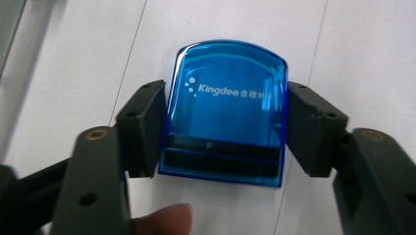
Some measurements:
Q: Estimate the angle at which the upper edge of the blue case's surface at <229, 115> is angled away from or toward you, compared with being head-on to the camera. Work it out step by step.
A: Normal (right, down, forward): [0.02, -0.11, -0.99]
Result: 7 deg away
